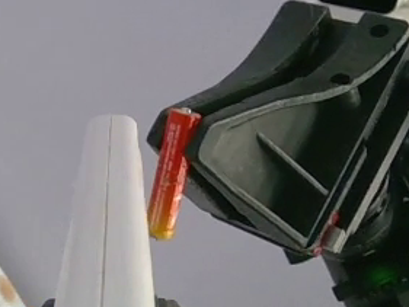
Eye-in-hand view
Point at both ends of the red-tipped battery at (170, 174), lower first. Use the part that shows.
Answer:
(159, 239) and (182, 107)
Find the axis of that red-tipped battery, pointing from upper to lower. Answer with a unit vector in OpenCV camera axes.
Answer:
x=-0.17, y=0.97, z=0.15
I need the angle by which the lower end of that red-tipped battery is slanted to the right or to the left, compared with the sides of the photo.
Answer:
10° left
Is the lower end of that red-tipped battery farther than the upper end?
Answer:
yes
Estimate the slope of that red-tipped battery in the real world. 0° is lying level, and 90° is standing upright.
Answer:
39°
